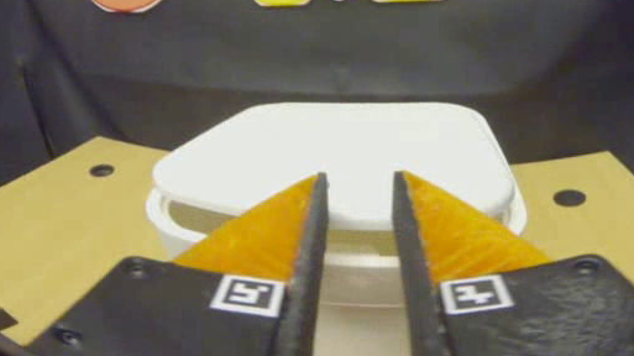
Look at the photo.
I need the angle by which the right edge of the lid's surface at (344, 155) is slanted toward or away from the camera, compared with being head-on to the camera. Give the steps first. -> Normal (right, down, forward): [-0.07, -0.85, -0.52]
Result: 6° toward the camera
